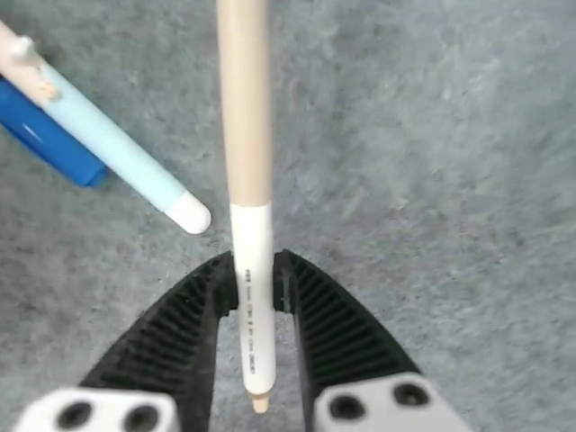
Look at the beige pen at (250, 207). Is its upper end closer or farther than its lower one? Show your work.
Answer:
Ends: upper (238, 0); lower (262, 412)
Axis, lower to upper (right, down, forward): (-0.01, -0.89, -0.46)
Result: Closer.
